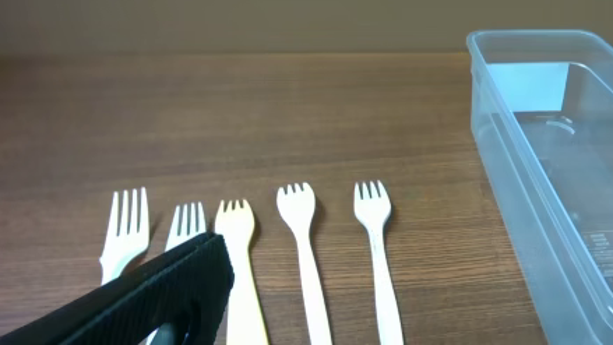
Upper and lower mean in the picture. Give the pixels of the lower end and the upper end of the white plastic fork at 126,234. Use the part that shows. 110,284 and 140,187
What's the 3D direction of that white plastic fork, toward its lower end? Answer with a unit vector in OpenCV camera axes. x=0.14, y=0.54, z=-0.83
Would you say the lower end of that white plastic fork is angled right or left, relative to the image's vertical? left
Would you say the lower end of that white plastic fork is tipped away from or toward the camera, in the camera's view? toward
